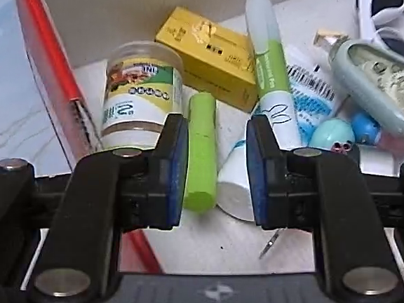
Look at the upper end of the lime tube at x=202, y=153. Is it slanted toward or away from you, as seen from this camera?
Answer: Away from me.
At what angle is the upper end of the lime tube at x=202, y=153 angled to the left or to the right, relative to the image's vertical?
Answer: 0 deg.
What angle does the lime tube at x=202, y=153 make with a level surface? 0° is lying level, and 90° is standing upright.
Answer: 13 deg.
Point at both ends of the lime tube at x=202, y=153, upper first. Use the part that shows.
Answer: x=202, y=92 and x=201, y=214
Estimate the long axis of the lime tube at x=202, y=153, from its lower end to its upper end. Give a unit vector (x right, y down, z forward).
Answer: (0.01, -0.76, 0.65)
